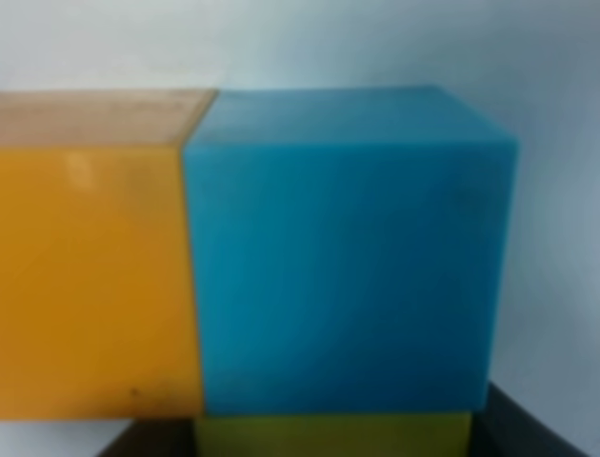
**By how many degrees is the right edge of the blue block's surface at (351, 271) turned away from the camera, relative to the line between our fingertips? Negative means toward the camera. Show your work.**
Normal (right, down, forward): (0.07, 0.37, -0.93)
Line between the fingertips: (1.00, -0.01, 0.01)
Result: 3

